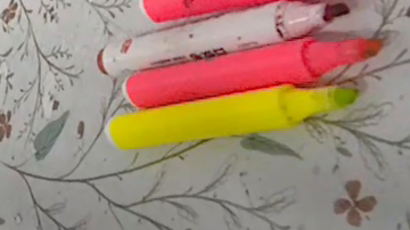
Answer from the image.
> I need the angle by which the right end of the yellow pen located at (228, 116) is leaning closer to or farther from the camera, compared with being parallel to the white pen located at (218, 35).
1° farther
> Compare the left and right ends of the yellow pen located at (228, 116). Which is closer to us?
right
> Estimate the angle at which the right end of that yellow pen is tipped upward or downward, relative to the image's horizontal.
9° up
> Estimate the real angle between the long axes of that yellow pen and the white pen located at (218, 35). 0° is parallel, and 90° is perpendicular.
2°
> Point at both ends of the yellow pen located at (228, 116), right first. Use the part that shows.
(357, 96) and (109, 135)
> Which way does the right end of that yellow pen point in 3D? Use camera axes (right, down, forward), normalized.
(0.76, -0.12, -0.64)
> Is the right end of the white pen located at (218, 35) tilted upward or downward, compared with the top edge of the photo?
up
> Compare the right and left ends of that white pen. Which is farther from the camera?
left
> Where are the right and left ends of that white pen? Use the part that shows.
(349, 7) and (97, 61)
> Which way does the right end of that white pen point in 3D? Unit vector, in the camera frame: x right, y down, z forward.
(0.76, -0.08, -0.65)
